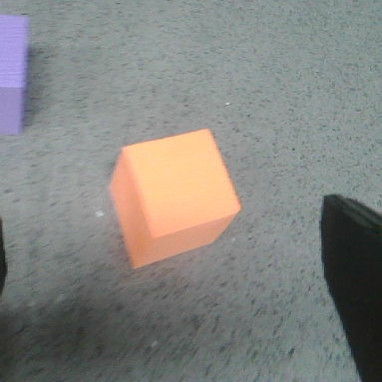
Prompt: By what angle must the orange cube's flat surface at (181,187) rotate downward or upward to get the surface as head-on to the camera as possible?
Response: Turn it 24° down

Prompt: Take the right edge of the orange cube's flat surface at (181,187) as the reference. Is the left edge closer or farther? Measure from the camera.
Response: Closer

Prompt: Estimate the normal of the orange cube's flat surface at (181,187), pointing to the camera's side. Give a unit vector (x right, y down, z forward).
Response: (0.30, -0.39, -0.87)

